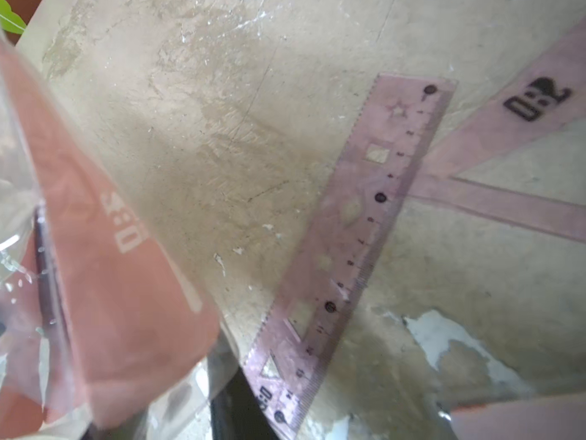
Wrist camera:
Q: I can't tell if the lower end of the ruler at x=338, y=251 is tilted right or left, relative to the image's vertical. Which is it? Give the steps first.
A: Ends: lower x=261, y=418; upper x=419, y=74
Result: Left
